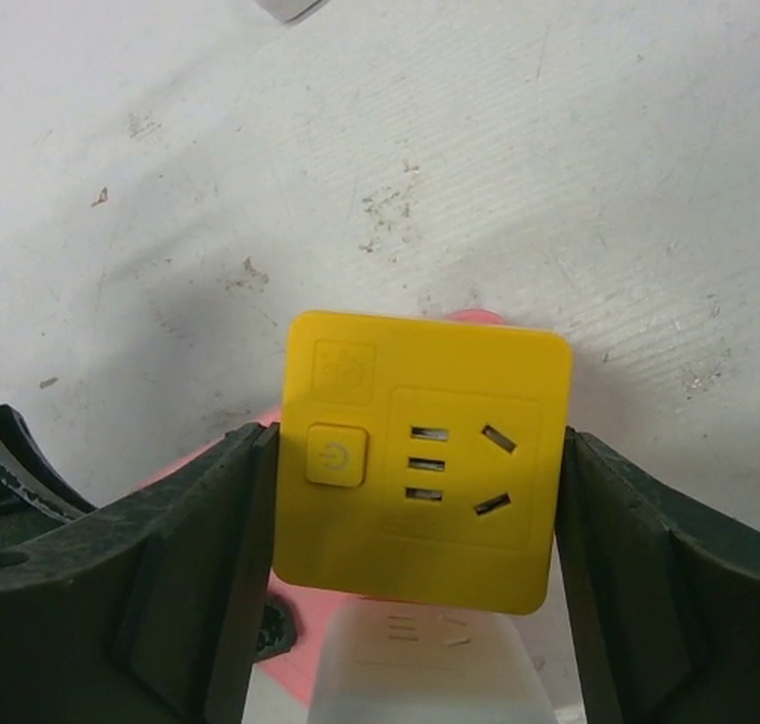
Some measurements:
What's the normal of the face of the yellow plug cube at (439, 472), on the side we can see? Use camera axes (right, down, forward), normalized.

(-0.18, 0.11, -0.98)

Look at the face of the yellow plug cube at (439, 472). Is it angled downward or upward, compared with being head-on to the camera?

down

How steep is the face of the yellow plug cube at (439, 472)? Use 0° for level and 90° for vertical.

18 degrees

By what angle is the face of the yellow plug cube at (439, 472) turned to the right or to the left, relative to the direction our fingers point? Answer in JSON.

{"direction": "left", "degrees": 9}

